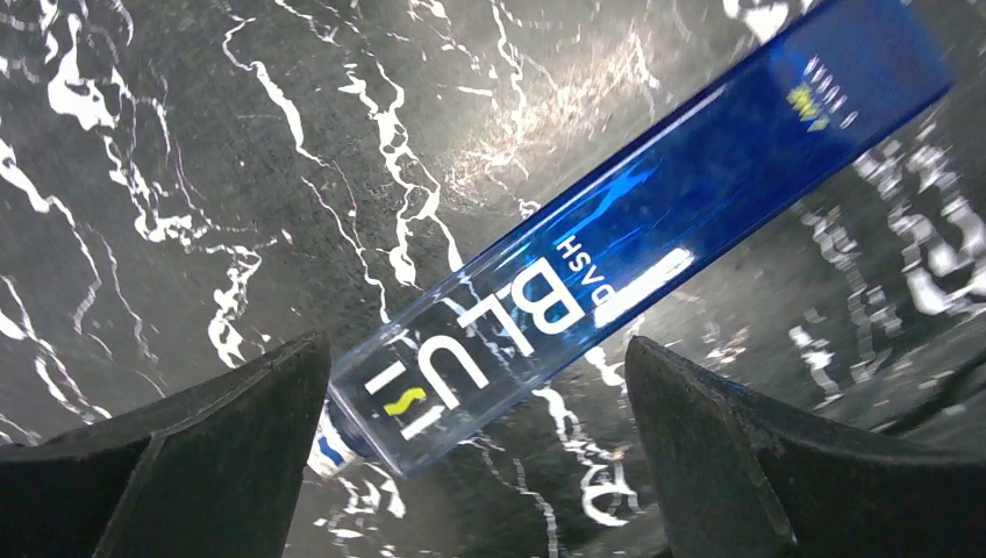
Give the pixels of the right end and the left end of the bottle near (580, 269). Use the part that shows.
(918, 18) and (312, 467)
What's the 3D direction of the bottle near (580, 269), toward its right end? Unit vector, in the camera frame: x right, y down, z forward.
x=0.80, y=-0.60, z=-0.06
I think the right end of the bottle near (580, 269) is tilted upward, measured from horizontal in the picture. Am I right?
Yes.
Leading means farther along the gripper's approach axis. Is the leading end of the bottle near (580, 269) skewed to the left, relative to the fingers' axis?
No.
